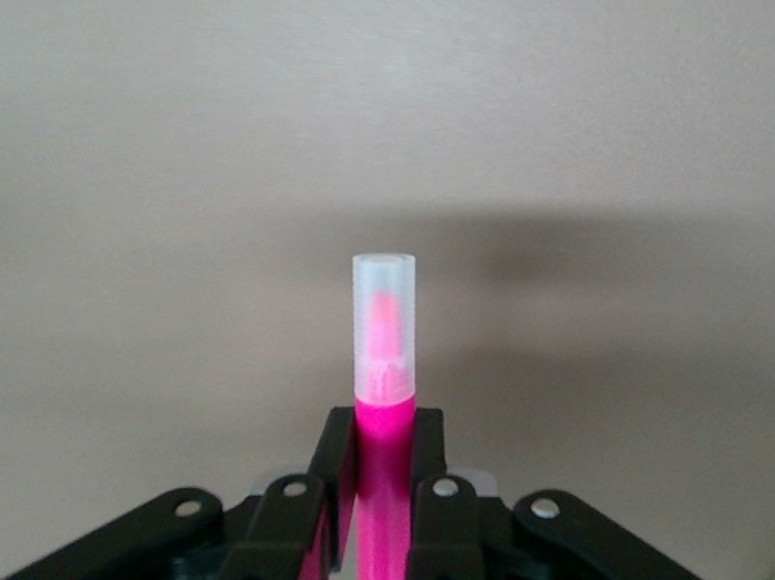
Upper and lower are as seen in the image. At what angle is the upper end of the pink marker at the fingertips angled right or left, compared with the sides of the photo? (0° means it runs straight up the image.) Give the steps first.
Ends: upper <386, 254>; lower <385, 579>
Result: 0°
